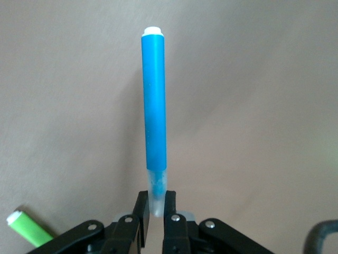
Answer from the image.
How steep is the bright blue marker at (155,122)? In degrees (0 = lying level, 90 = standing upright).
3 degrees
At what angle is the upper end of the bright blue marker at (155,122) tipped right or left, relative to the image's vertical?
1 degree left
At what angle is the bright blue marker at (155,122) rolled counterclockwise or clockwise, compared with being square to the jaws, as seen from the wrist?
0 degrees
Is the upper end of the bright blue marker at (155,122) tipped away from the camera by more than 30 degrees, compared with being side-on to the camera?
no
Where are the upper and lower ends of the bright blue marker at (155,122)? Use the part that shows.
(153,26) and (157,216)
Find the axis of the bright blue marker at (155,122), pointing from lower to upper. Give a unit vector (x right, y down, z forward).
x=-0.01, y=-0.97, z=-0.24
